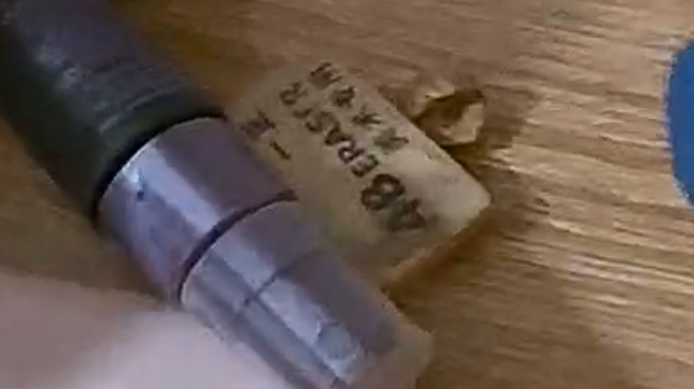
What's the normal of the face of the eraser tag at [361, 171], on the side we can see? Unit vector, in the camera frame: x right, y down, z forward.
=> x=0.04, y=-0.45, z=-0.89
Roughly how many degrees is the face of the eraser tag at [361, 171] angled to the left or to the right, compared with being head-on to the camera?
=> Right by 3 deg
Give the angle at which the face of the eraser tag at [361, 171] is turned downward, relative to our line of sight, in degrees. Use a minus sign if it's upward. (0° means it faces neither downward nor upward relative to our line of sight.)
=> -28
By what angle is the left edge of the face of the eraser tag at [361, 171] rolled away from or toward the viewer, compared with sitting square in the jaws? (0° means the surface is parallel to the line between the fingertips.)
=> Away by 1 deg
